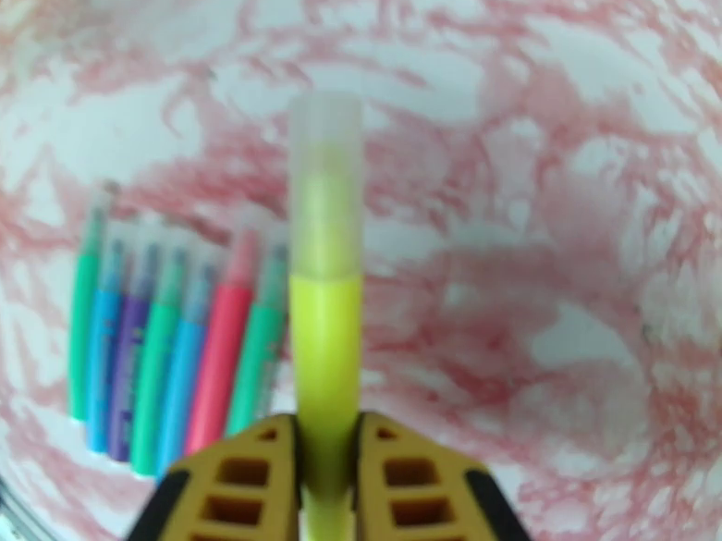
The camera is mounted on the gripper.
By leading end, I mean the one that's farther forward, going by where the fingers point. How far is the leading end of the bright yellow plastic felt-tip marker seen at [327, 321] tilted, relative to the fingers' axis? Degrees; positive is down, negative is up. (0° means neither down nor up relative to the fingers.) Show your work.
Ends: upper [329, 92]; lower [325, 540]
Axis, lower to upper (right, down, forward): x=0.02, y=-0.98, z=-0.19
Fingers: x=-0.07, y=-0.51, z=0.85
Result: -70
